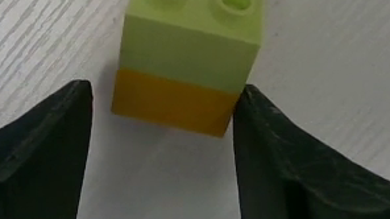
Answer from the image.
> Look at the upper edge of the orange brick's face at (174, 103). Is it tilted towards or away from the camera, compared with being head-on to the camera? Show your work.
Normal (right, down, forward): (-0.15, 0.80, -0.59)
Result: Towards.
